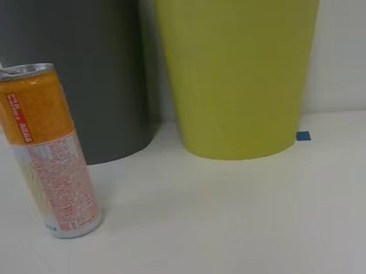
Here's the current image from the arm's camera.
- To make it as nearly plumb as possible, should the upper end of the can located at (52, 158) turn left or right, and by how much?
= Turn it 4 degrees left.
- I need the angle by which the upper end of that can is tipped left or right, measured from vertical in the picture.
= 16 degrees left.
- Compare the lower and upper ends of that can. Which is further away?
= Lower.
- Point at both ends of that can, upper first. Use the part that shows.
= (26, 64) and (74, 237)
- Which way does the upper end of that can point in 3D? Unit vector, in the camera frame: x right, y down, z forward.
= (-0.03, -0.96, -0.29)
